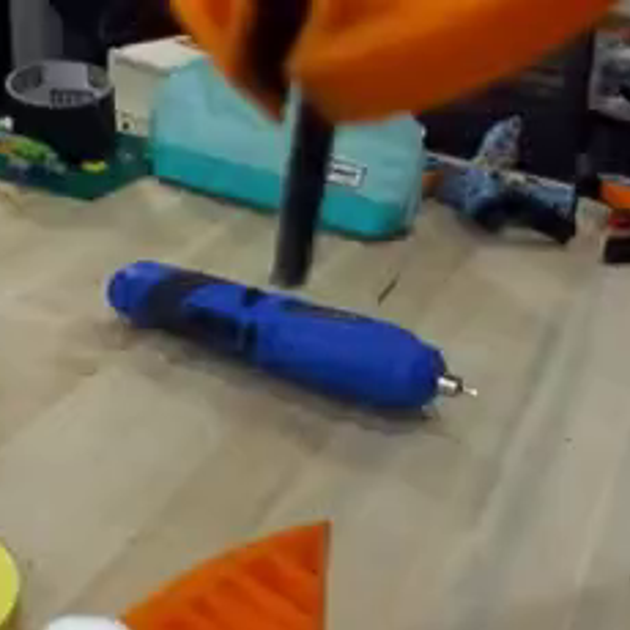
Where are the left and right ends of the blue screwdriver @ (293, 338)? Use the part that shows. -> (110, 280) and (471, 394)
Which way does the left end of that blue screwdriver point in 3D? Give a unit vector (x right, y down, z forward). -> (-0.89, -0.27, 0.37)
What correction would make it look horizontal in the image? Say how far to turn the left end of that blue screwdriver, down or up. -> Turn it down by 18°.
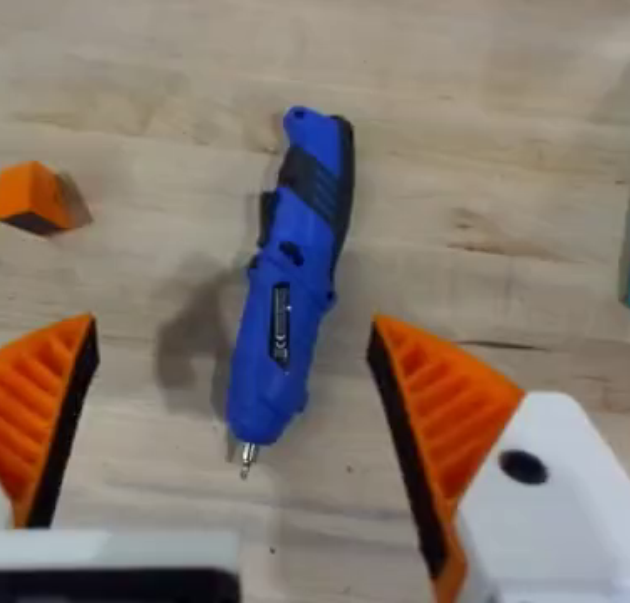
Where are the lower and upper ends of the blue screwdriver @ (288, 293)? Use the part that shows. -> (245, 471) and (330, 112)
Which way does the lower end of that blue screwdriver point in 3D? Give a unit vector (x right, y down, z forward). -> (-0.22, 0.97, -0.09)
